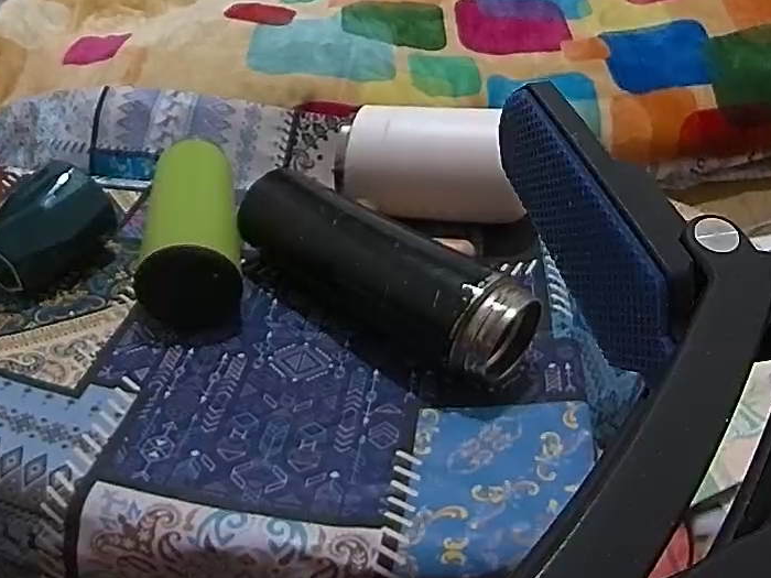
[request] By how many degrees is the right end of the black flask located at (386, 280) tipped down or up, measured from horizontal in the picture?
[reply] Down by 33°
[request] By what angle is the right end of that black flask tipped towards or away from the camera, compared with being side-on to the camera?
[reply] Towards by 33°
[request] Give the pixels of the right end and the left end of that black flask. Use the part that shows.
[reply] (525, 363) and (250, 188)
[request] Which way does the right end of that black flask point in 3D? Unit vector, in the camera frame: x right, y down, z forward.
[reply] (0.71, 0.50, -0.50)
